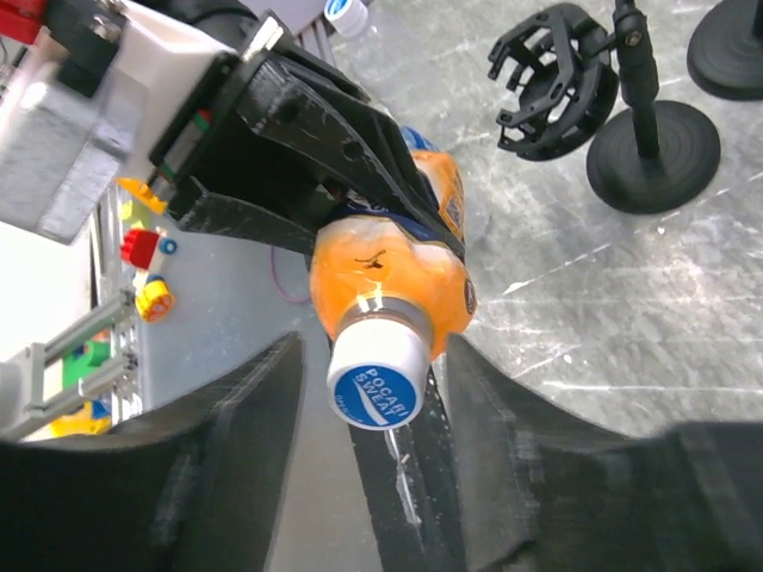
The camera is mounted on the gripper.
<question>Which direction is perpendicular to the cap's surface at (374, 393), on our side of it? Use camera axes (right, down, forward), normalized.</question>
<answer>x=-0.10, y=0.50, z=-0.86</answer>
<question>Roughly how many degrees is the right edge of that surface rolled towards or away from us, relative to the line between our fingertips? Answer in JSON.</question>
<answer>{"direction": "towards", "degrees": 4}</answer>
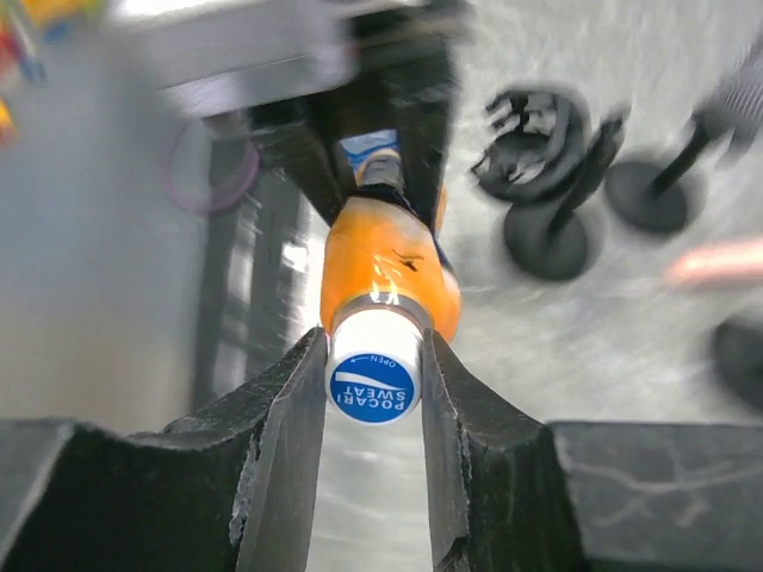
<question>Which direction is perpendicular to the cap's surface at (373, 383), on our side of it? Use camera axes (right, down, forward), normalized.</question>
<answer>x=-0.08, y=0.38, z=-0.92</answer>
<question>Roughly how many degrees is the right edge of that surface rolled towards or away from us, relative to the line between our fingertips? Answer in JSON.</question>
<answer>{"direction": "towards", "degrees": 3}</answer>
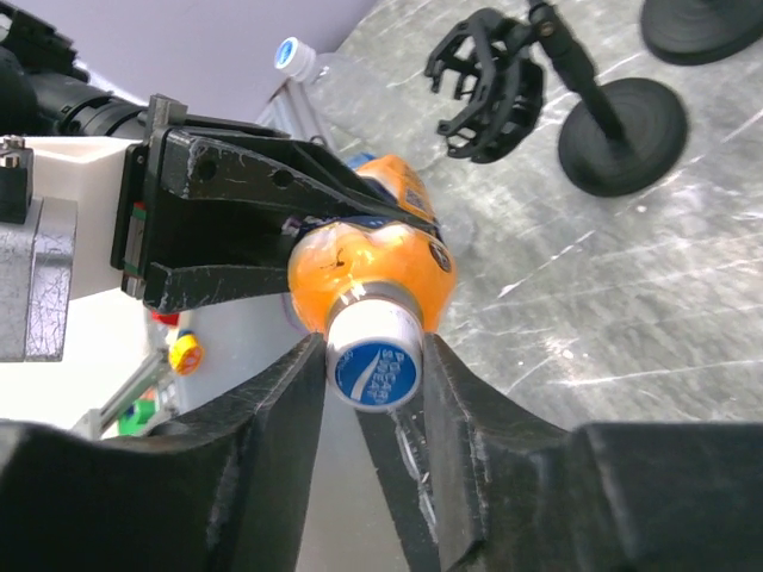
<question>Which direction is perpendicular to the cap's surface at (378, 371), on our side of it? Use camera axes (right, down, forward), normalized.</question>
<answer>x=0.03, y=0.38, z=-0.92</answer>
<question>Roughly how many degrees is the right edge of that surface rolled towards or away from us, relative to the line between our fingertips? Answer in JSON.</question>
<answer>{"direction": "away", "degrees": 4}</answer>
